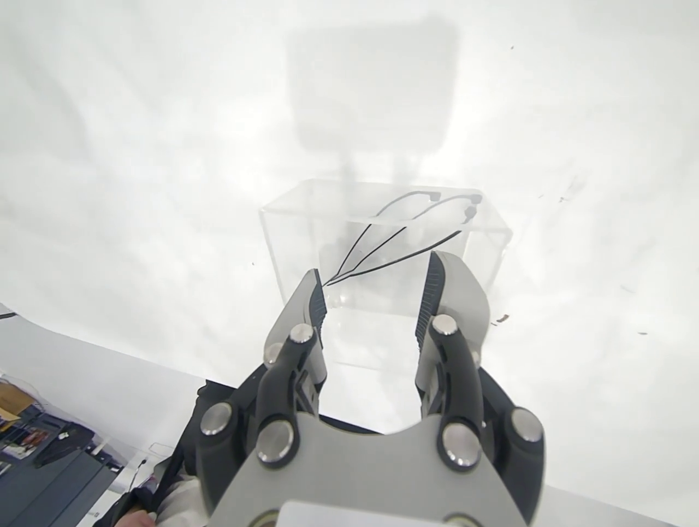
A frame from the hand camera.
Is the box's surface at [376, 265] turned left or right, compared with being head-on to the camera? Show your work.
Normal (right, down, forward): [-0.25, 0.53, -0.81]
Result: Left

